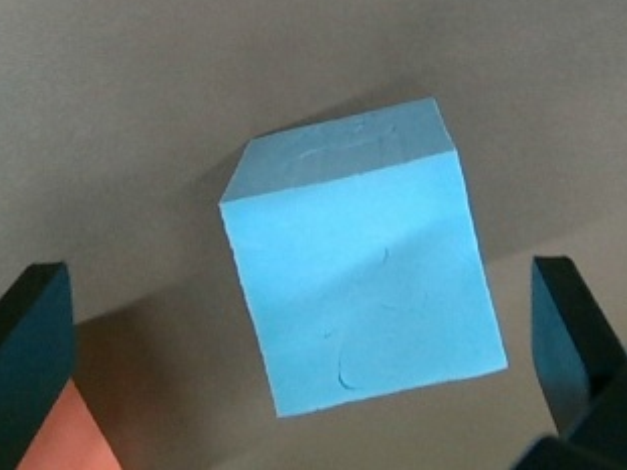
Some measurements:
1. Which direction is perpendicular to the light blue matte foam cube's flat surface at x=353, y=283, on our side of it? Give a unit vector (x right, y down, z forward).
x=-0.06, y=0.37, z=-0.93
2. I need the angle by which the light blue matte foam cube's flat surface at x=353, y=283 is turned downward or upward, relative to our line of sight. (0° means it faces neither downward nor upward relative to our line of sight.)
25° downward.
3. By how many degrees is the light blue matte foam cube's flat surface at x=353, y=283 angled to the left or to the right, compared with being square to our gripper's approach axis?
1° to the left.
